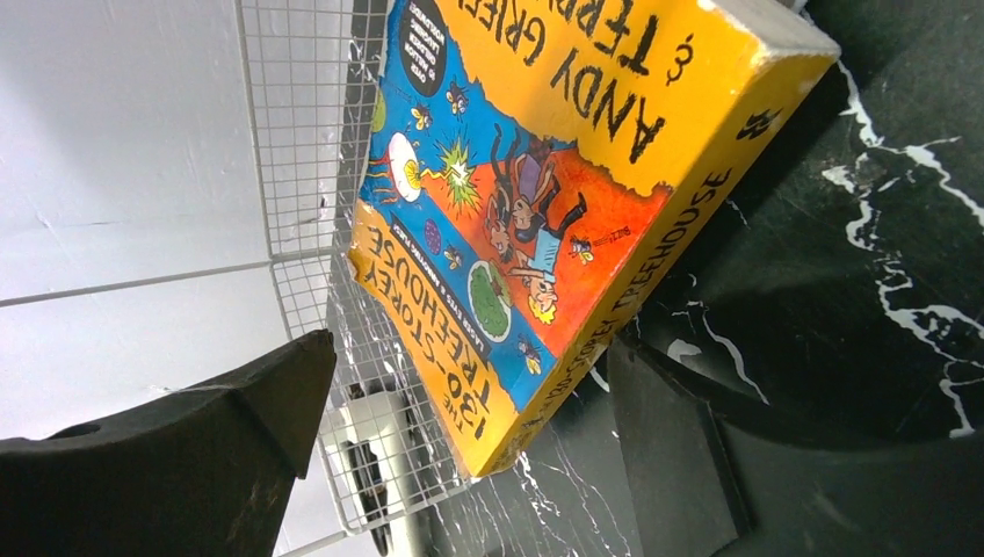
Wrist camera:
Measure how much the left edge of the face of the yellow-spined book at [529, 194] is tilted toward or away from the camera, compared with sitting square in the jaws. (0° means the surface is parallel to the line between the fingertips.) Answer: Away by 57°.
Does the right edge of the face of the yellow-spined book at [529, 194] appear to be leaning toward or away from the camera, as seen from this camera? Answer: Toward.
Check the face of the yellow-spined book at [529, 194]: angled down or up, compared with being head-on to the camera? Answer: Down.
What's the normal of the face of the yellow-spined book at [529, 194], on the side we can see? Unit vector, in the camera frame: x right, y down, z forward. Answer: x=-0.83, y=0.19, z=-0.53
